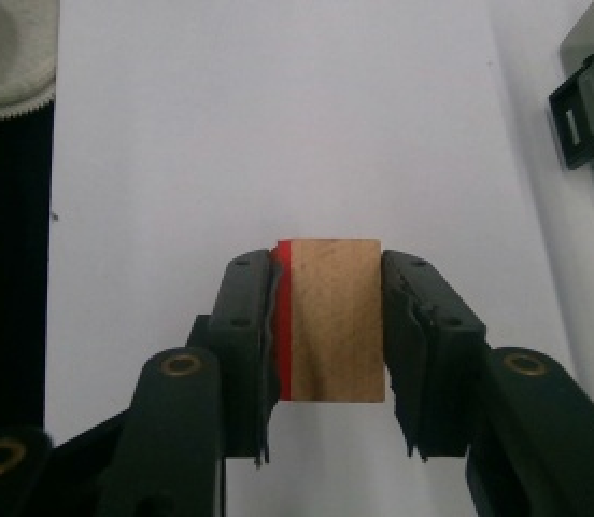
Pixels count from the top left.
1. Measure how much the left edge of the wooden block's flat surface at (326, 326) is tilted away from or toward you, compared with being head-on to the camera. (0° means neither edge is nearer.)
4° toward me
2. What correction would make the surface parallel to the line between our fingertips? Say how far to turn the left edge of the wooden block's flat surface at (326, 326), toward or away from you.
turn it 1° toward me
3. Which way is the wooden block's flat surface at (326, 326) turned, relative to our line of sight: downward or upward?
downward
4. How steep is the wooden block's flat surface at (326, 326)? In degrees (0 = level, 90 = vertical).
20°
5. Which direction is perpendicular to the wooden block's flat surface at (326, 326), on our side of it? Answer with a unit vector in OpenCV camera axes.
[0.02, 0.09, -1.00]
